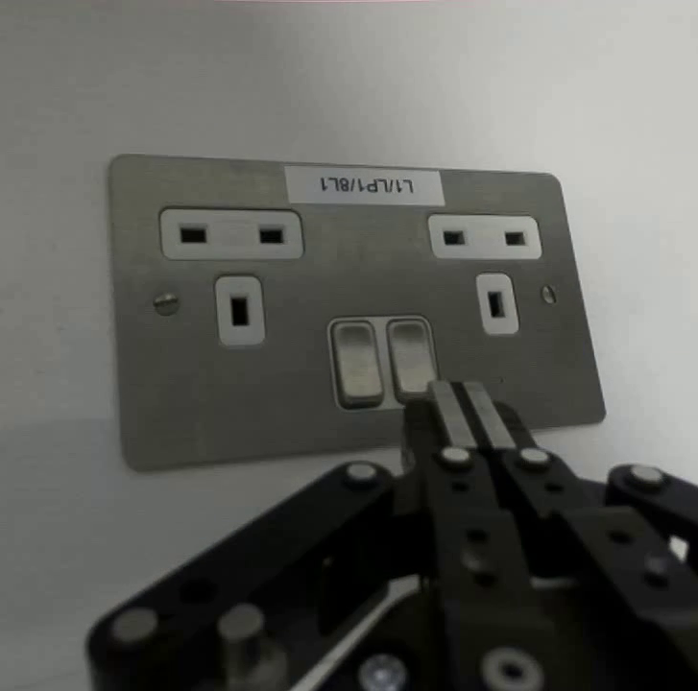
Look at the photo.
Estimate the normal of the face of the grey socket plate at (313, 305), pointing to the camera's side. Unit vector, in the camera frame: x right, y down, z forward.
x=0.31, y=-0.24, z=-0.92

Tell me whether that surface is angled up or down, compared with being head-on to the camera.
Up.

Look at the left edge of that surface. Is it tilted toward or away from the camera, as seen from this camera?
Toward the camera.

